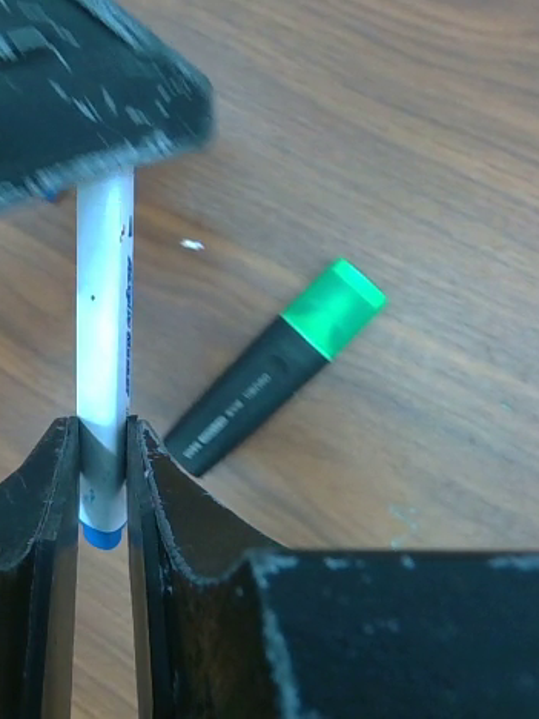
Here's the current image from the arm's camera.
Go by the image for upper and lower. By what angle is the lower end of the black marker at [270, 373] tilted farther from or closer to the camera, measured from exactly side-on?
6° farther from the camera
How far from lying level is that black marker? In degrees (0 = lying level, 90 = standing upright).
3°
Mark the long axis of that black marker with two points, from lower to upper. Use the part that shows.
[180, 463] and [365, 276]
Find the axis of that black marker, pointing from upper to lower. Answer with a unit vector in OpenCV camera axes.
(-0.69, 0.72, 0.09)
